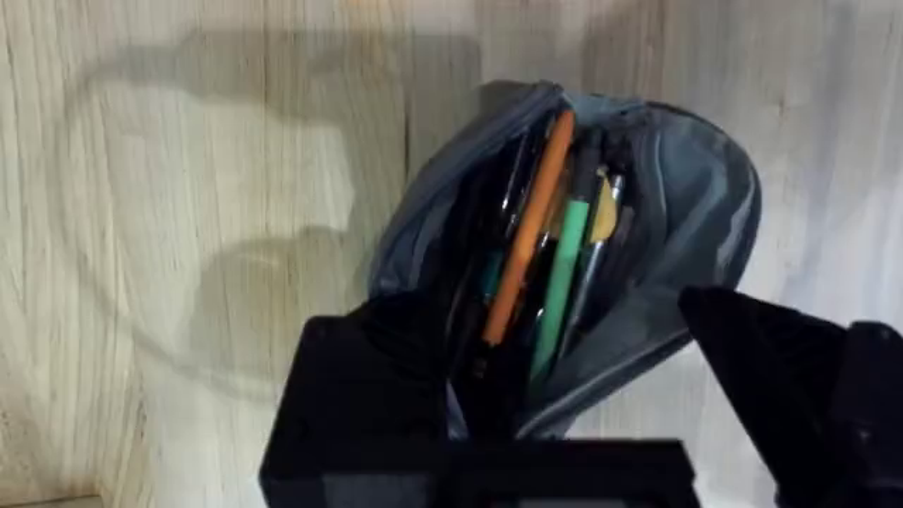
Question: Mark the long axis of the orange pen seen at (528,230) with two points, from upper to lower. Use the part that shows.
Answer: (570,110) and (489,344)

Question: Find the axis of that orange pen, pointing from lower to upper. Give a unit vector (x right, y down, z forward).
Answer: x=0.30, y=-0.94, z=-0.14

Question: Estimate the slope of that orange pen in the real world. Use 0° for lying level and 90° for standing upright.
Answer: 0 deg.

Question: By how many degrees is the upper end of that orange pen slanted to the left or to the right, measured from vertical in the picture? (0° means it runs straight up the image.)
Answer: 19 deg right.

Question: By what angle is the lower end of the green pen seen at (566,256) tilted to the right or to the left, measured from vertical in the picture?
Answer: 13 deg left.

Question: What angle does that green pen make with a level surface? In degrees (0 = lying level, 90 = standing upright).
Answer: 0 deg.

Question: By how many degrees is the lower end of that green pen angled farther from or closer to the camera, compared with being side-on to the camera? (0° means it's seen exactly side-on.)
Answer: 8 deg farther.

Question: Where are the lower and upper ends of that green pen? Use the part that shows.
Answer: (537,380) and (596,128)

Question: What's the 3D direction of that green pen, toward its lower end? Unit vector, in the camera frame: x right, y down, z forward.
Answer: x=-0.19, y=0.97, z=0.17

